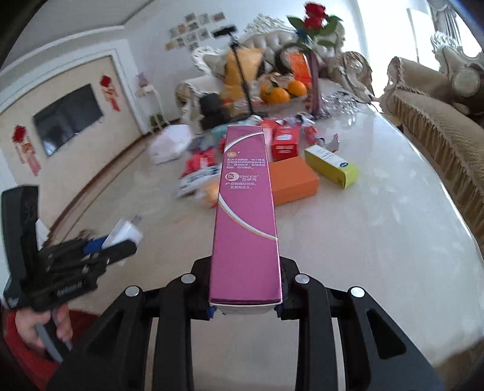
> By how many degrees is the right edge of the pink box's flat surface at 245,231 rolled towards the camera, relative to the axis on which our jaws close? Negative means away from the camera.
0
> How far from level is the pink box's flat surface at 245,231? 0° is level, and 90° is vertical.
18 degrees
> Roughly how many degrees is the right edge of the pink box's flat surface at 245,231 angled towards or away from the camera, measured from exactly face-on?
away from the camera by 1 degree
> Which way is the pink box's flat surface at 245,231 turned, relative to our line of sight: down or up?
up
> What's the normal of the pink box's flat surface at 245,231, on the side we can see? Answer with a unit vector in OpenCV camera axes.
(0.00, -0.65, -0.76)
